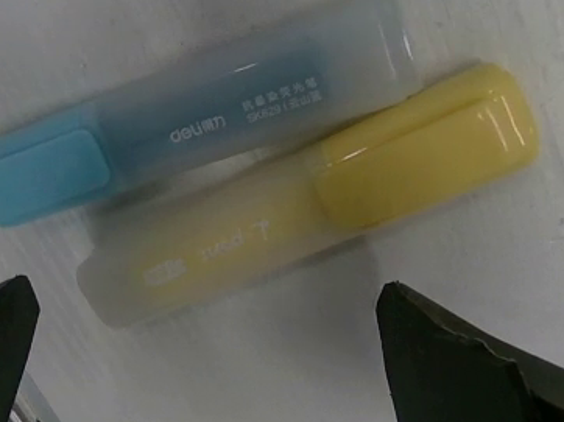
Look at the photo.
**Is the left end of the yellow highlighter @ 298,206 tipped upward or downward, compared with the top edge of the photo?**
downward

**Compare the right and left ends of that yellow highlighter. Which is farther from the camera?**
the left end

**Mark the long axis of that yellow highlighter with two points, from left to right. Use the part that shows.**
85,298 and 529,107

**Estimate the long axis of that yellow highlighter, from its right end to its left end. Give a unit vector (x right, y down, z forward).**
(-0.85, 0.37, 0.38)

